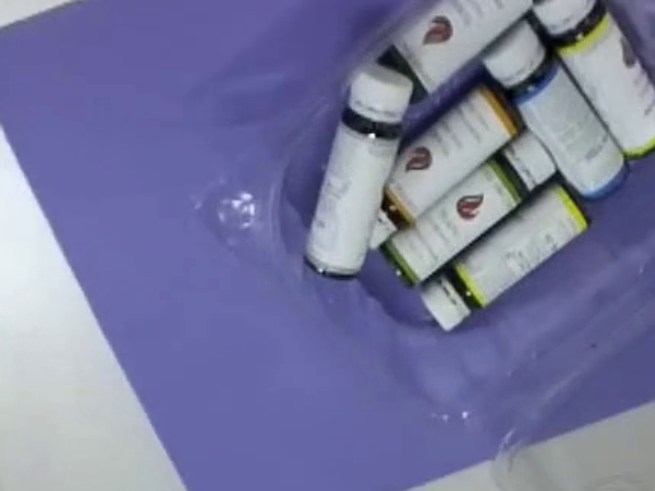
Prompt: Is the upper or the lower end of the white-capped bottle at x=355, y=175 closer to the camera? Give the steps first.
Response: Ends: upper x=385, y=68; lower x=327, y=276
Axis, lower to upper (right, down, forward): x=0.26, y=-0.90, z=-0.36
Result: Upper.

